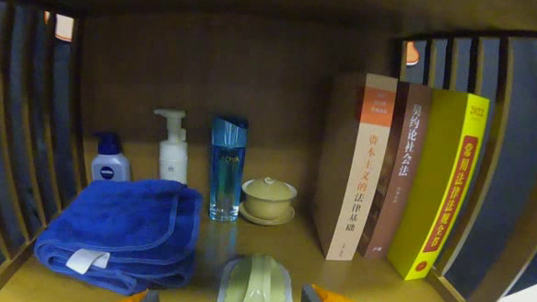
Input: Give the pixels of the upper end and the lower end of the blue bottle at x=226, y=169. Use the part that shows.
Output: x=230, y=117 and x=221, y=222
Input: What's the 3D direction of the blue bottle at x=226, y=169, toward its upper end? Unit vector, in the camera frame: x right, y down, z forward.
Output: (0.12, -0.93, -0.34)
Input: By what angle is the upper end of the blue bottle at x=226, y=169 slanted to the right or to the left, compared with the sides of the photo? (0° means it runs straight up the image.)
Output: Right by 4 degrees
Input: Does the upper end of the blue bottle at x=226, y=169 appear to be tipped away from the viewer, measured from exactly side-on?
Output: No
